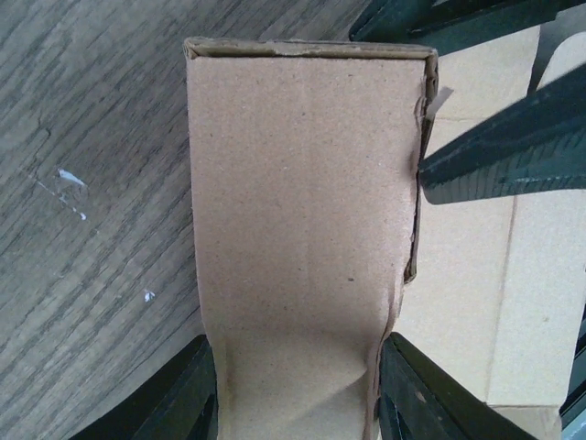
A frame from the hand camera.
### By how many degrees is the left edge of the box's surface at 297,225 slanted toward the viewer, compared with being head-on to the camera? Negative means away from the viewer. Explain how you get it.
Normal (right, down, forward): (0.04, 0.21, -0.98)
Result: 3

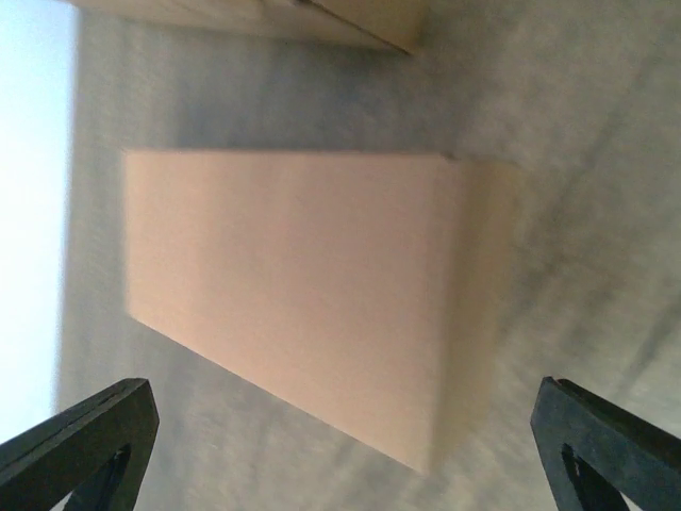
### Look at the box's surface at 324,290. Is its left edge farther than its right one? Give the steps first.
Normal (right, down, forward): (-0.62, 0.11, -0.78)
Result: yes

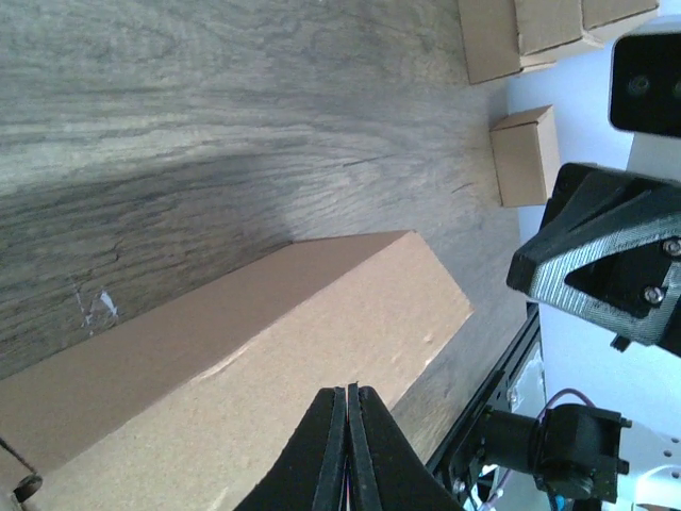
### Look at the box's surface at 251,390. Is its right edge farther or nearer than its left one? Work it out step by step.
Normal (right, down, forward): (0.62, -0.41, -0.67)
Result: farther

